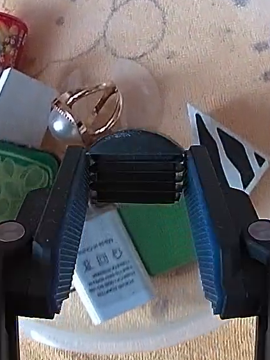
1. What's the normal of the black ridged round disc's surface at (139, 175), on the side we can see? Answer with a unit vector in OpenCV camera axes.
x=-0.15, y=0.50, z=-0.86
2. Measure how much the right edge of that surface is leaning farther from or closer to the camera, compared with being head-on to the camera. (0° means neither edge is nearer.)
Closer by 9 degrees
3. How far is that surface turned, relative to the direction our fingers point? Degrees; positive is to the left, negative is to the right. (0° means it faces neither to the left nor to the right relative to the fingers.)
8
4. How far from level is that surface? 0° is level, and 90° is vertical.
36 degrees
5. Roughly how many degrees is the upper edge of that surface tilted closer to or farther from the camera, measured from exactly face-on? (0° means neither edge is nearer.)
Closer by 29 degrees
